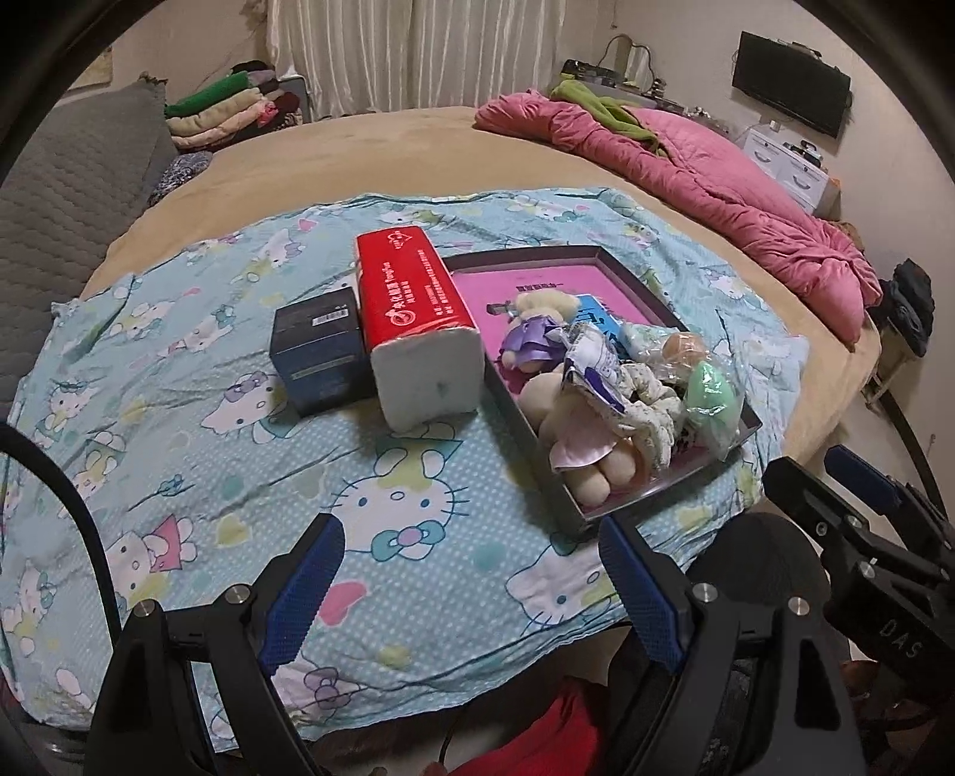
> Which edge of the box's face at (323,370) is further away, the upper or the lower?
lower
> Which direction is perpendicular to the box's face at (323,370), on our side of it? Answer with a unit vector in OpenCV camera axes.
x=0.34, y=0.63, z=-0.69
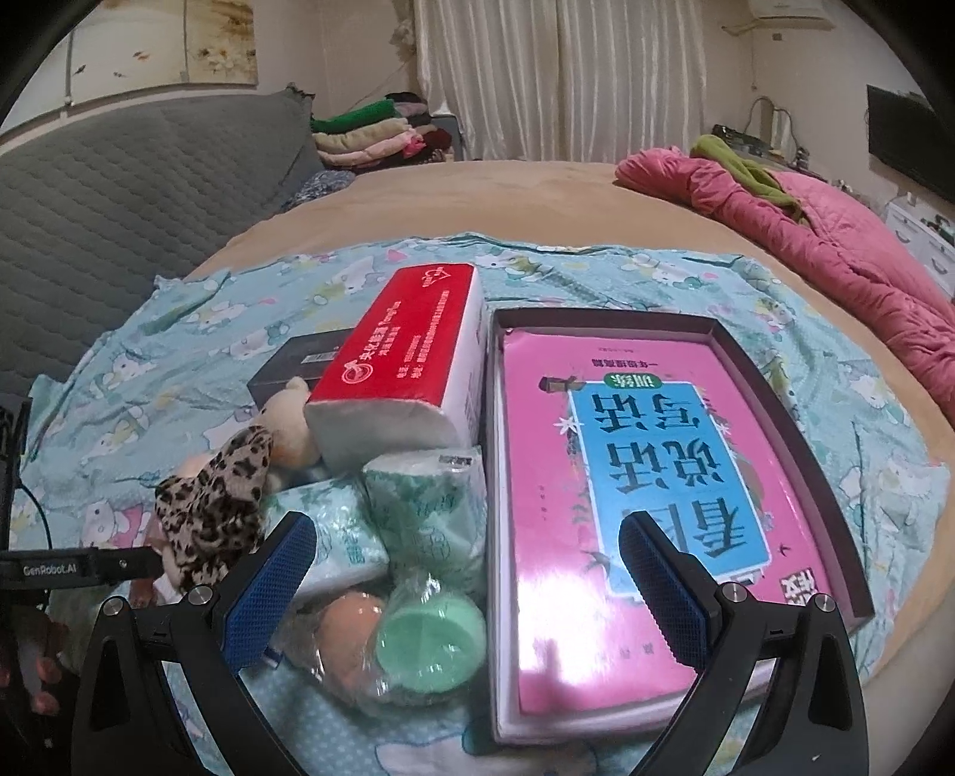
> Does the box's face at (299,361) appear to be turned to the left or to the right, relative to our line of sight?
left
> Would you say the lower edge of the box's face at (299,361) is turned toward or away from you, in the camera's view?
toward
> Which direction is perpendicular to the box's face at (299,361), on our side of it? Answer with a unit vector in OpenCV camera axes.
x=-0.11, y=-0.81, z=-0.57
